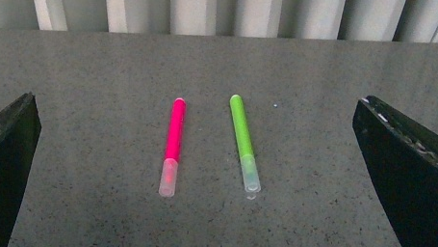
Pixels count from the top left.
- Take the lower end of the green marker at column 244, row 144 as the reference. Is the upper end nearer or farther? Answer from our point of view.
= Farther.
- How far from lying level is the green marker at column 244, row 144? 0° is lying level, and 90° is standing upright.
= 1°.
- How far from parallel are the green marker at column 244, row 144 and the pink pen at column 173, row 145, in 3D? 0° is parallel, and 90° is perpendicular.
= 6°.
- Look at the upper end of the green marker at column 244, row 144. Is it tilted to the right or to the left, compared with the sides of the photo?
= To the left.
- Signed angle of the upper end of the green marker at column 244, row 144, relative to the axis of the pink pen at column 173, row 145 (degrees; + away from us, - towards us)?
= -1
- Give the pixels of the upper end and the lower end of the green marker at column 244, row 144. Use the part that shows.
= column 234, row 94 and column 255, row 198
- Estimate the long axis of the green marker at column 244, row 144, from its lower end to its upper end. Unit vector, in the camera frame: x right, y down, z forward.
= (-0.08, -0.69, 0.72)
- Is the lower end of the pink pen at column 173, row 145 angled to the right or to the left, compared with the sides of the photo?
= To the left.
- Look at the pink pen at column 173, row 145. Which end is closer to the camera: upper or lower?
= The lower end.
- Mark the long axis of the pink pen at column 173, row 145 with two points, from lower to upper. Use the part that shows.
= column 165, row 196 and column 180, row 97
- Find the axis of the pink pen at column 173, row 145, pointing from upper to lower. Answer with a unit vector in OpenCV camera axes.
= (-0.02, 0.69, -0.72)
